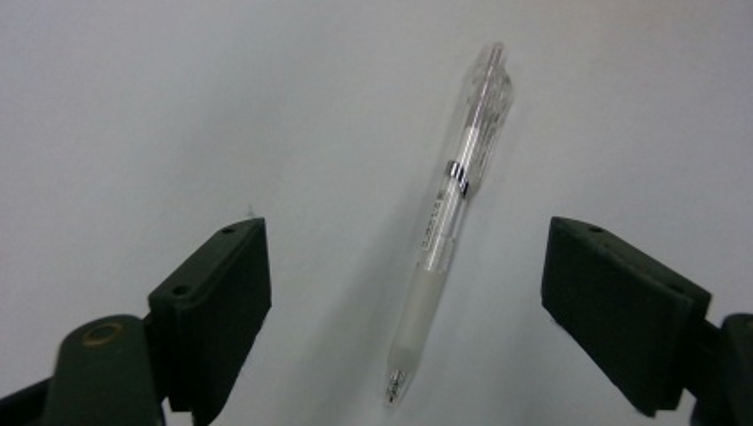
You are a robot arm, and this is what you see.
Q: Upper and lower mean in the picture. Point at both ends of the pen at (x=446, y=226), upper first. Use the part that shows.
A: (x=506, y=44) and (x=386, y=405)
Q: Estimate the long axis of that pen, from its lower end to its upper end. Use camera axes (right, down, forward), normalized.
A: (0.34, -0.93, 0.17)
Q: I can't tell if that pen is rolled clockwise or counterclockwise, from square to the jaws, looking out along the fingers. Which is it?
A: clockwise
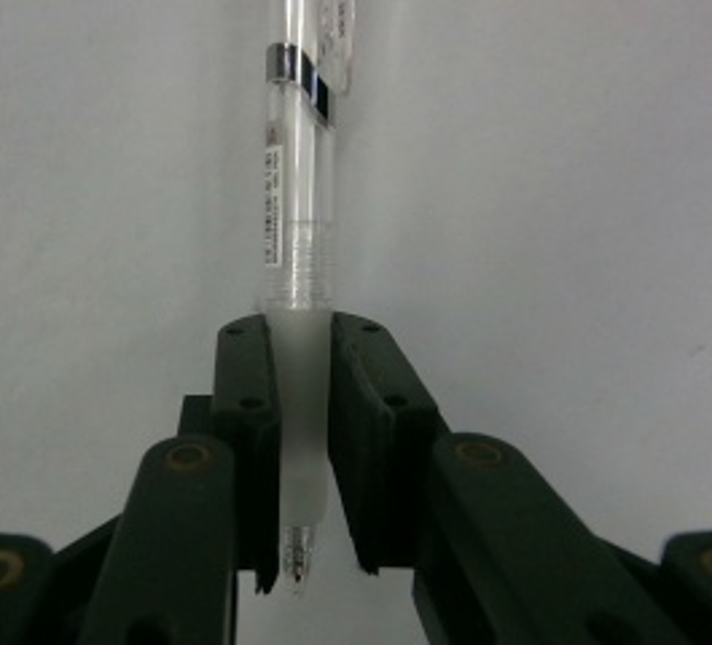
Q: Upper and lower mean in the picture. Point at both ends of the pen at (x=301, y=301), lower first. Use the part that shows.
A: (x=304, y=593) and (x=298, y=0)
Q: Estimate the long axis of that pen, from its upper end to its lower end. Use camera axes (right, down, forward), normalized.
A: (0.01, 1.00, 0.05)
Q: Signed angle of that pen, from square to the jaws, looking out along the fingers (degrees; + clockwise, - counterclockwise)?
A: -1
